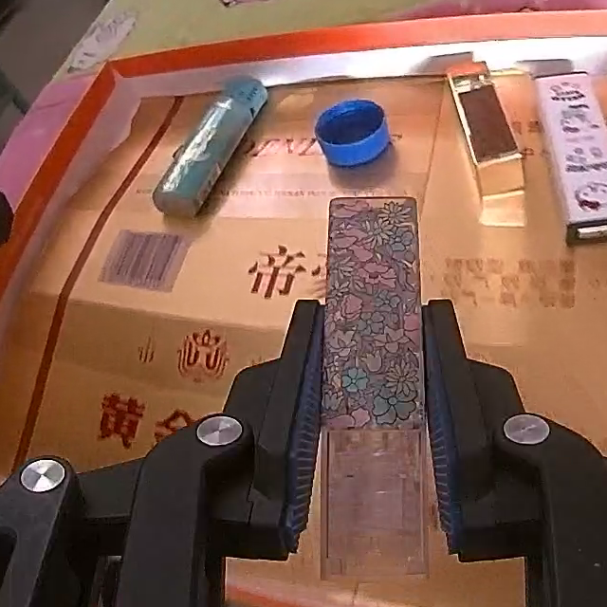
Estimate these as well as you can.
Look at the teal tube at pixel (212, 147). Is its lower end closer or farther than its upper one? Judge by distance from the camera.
Closer.
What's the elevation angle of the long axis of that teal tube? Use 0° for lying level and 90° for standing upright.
5 degrees.
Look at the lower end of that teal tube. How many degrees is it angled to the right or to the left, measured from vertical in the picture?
34 degrees left.
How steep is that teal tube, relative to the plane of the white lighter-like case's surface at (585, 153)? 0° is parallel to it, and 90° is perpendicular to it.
4 degrees.
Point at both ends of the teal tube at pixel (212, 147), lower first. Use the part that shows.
(167, 216) and (258, 79)
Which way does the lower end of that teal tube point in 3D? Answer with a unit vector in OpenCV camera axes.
x=-0.36, y=0.83, z=-0.43
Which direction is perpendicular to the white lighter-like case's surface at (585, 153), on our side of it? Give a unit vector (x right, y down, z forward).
x=-0.29, y=-0.48, z=-0.82
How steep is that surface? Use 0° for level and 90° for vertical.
1 degree.
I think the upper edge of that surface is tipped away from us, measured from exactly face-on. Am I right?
Yes.
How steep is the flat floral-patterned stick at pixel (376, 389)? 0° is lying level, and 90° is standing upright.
7 degrees.
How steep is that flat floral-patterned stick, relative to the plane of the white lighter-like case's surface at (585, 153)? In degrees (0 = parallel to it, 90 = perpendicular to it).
8 degrees.
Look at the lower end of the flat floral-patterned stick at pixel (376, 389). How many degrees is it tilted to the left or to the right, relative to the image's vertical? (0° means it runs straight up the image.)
1 degree right.
